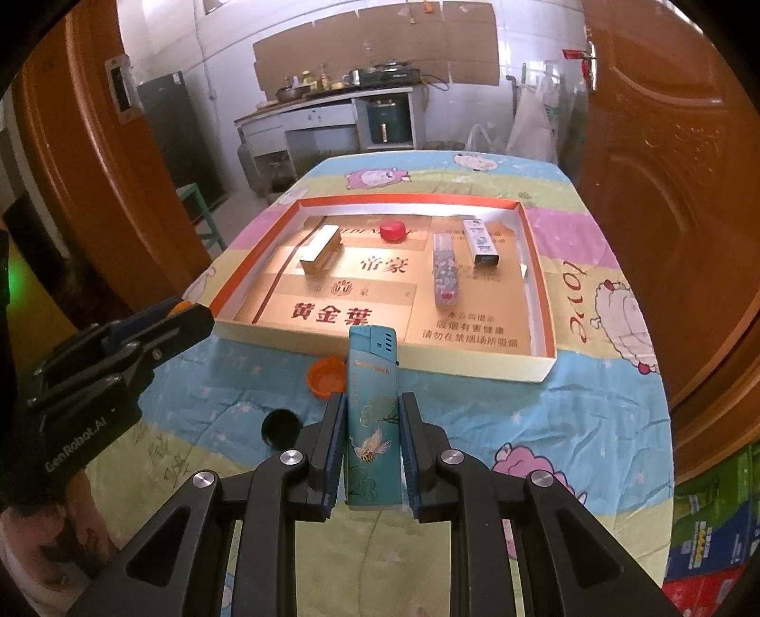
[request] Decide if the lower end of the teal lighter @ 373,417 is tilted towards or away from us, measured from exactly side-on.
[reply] Towards
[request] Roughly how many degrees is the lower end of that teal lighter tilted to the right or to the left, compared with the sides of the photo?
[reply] Right by 1°
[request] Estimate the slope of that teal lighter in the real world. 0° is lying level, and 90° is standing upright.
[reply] 9°
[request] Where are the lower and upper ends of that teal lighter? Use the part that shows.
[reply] 376,509 and 371,325
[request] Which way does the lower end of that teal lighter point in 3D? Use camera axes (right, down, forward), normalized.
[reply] (0.03, 0.82, -0.57)
